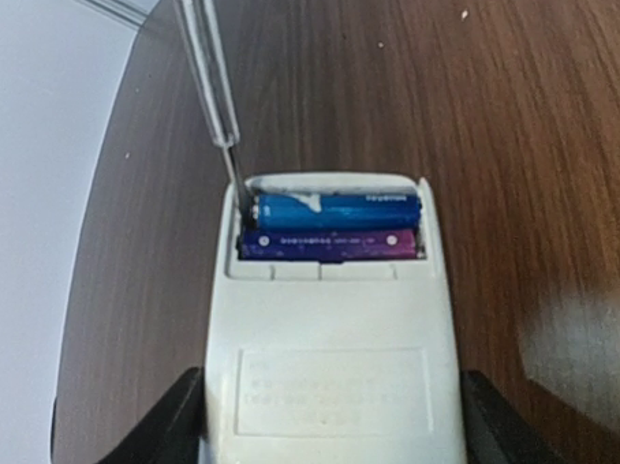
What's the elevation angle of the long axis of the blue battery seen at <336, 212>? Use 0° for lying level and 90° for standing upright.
48 degrees.

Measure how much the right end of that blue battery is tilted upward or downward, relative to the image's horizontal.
Up by 2 degrees.

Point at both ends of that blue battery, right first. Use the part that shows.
<420, 209> and <253, 214>

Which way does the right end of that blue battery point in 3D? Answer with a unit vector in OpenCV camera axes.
[1.00, -0.03, -0.01]

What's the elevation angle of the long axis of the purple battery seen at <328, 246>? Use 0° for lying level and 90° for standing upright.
48 degrees.

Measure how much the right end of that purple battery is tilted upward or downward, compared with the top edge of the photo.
Up by 1 degree.

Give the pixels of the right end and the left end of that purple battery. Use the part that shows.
<416, 244> and <241, 246>

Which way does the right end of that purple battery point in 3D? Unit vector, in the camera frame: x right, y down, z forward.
[1.00, -0.01, -0.01]

